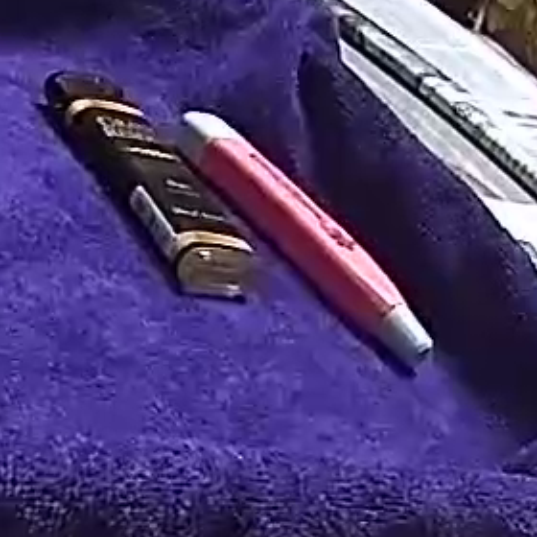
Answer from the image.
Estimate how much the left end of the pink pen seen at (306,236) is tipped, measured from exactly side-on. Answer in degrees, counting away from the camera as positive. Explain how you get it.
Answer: Ends: left (182,120); right (422,359)
Axis, right to left (right, down, forward): (-0.64, -0.63, 0.43)
Result: 26
